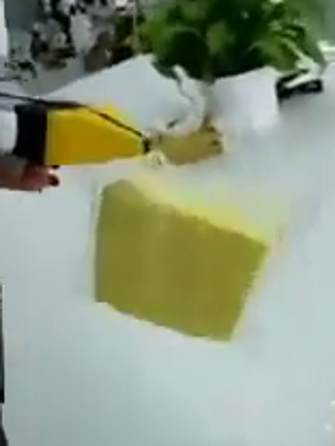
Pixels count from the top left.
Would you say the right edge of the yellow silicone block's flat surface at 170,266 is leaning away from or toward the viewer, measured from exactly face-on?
toward the viewer
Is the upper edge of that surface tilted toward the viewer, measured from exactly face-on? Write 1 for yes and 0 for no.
1
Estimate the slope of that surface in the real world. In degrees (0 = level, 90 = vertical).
73°
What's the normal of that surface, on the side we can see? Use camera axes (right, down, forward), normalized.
[-0.33, 0.30, -0.89]
